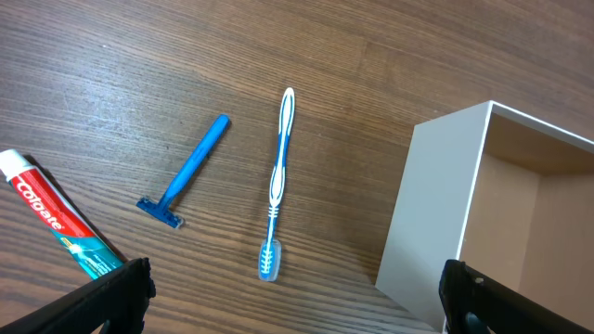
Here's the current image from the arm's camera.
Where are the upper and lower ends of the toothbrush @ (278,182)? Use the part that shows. (290,87) and (264,280)
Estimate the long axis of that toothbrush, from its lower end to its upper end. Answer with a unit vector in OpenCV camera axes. x=0.12, y=-0.97, z=0.19
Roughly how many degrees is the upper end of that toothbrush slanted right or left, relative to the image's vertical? right by 8°
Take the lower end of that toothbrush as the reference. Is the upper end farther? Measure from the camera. yes
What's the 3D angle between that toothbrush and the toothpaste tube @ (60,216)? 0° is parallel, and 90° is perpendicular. 46°
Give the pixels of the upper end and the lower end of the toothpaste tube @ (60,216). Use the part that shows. (3,151) and (110,273)
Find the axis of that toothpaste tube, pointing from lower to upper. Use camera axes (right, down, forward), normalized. x=-0.56, y=-0.81, z=-0.16
